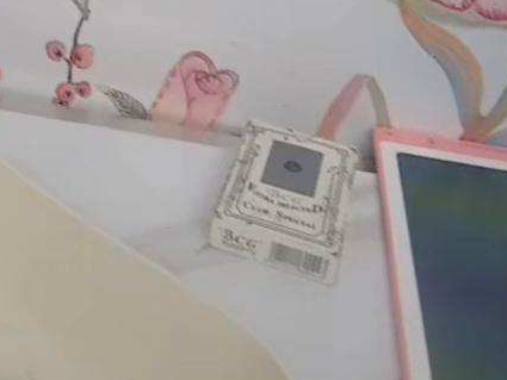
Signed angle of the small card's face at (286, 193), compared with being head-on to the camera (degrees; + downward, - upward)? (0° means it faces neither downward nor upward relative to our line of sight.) -51
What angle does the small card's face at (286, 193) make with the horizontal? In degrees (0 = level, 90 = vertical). 1 degree
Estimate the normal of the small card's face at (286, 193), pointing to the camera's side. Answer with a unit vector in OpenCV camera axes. x=0.13, y=-0.77, z=-0.62
